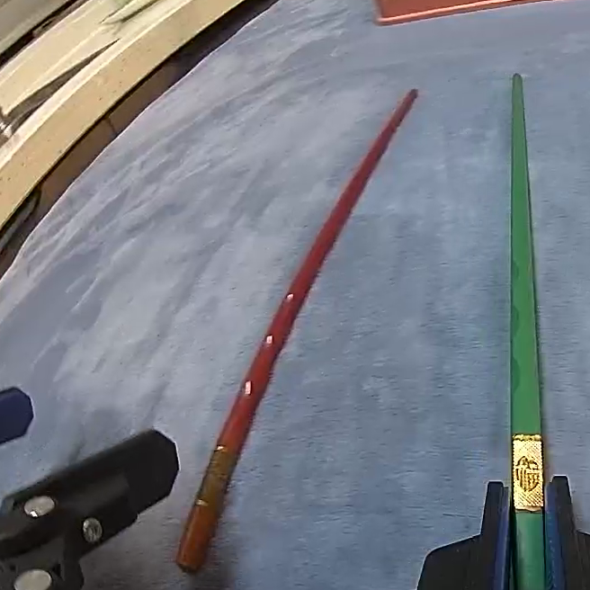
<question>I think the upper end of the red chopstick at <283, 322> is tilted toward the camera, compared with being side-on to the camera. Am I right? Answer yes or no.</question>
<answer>no</answer>
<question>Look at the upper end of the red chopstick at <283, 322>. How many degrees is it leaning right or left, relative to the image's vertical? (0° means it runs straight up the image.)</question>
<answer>right by 26°</answer>
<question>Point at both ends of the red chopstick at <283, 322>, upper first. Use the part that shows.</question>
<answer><415, 89> and <185, 570></answer>
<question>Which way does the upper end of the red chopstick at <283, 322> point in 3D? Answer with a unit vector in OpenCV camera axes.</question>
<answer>x=0.39, y=-0.77, z=0.51</answer>
